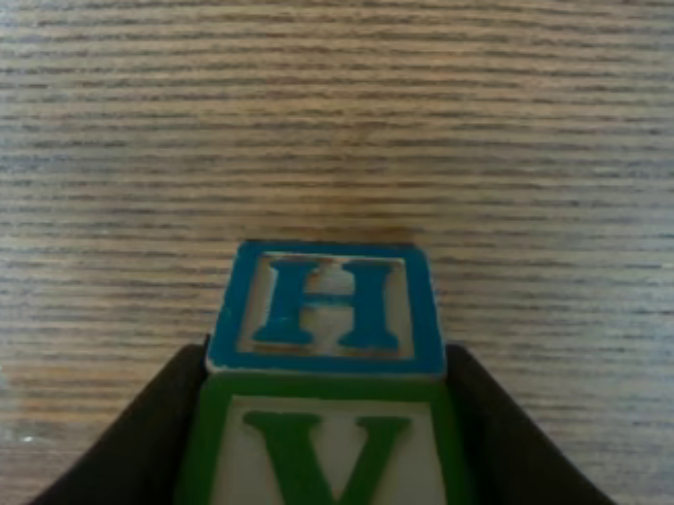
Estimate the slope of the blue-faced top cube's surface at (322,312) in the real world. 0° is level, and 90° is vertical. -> 89 degrees
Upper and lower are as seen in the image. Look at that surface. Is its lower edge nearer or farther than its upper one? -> nearer
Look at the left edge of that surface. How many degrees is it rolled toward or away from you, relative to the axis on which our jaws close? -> toward me by 1 degree
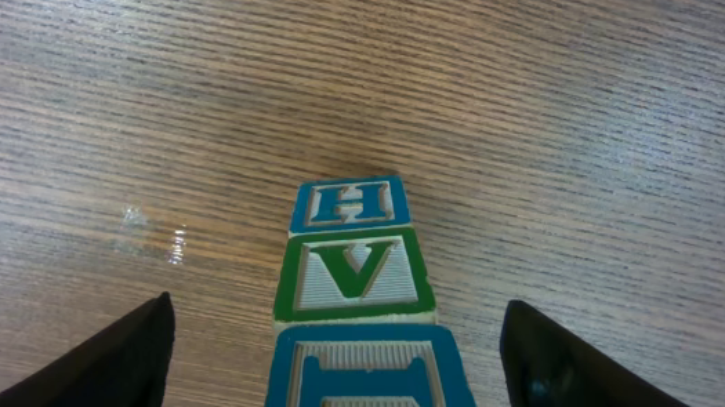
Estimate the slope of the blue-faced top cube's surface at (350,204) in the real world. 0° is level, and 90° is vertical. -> 89 degrees
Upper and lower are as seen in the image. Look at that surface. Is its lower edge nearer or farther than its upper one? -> nearer
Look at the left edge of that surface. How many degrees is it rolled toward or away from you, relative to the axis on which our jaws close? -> away from me by 9 degrees
